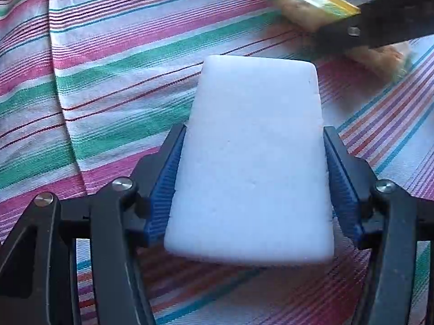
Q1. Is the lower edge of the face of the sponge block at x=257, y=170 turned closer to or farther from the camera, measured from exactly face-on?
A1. Closer.

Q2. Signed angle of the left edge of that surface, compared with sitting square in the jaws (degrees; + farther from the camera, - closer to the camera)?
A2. -2

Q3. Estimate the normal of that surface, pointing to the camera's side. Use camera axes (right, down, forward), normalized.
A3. x=-0.05, y=-0.43, z=-0.90

